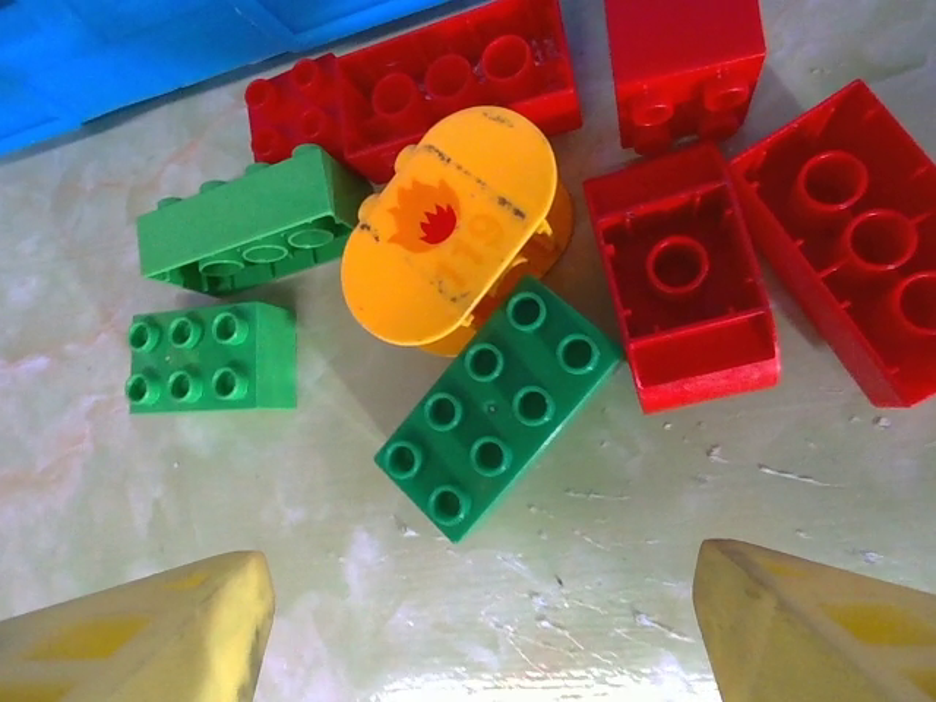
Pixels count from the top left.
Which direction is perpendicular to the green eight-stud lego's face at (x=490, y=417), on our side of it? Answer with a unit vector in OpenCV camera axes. x=-0.30, y=-0.09, z=-0.95
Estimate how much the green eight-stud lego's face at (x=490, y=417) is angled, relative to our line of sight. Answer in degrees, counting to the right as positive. -15
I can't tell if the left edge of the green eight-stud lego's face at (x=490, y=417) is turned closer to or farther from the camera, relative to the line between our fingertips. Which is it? Farther from the camera
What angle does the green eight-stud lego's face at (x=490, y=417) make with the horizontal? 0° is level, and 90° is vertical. 1°
